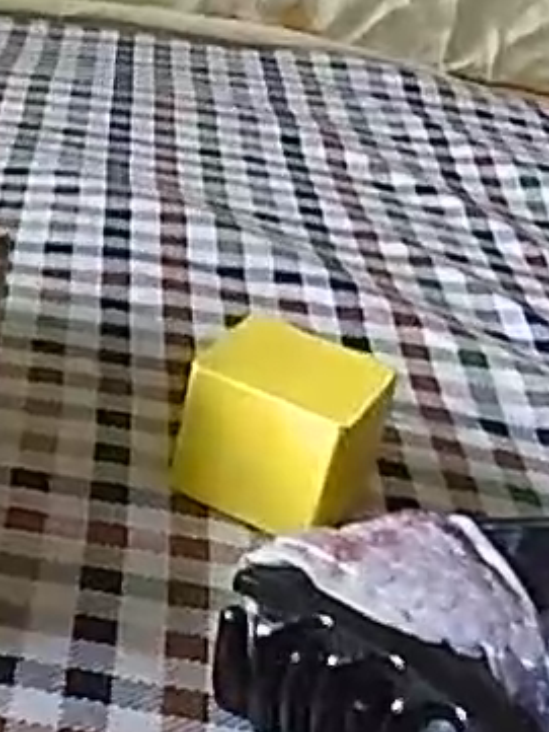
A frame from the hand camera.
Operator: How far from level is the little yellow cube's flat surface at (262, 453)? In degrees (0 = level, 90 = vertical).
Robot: 85 deg
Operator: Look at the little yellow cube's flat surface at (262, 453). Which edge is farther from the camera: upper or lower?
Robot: lower
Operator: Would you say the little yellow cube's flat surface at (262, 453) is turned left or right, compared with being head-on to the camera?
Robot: left
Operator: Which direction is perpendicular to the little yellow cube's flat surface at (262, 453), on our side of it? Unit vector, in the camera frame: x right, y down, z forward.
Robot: [-0.41, 0.25, -0.87]
